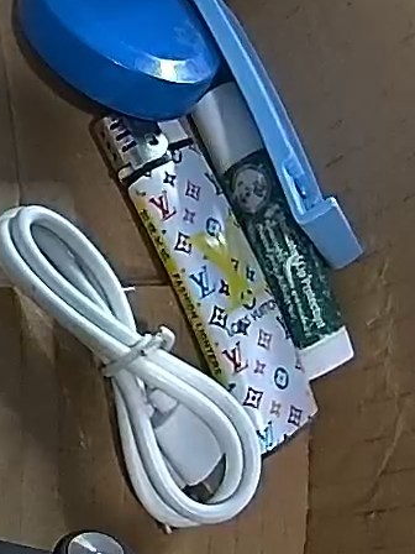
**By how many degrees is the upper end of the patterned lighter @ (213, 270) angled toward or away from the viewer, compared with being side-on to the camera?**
Away by 3°

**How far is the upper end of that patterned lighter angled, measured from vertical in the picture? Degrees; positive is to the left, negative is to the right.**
26

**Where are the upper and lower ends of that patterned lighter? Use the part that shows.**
(121, 105) and (287, 442)

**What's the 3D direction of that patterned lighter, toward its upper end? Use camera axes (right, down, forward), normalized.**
(-0.49, -0.87, 0.05)

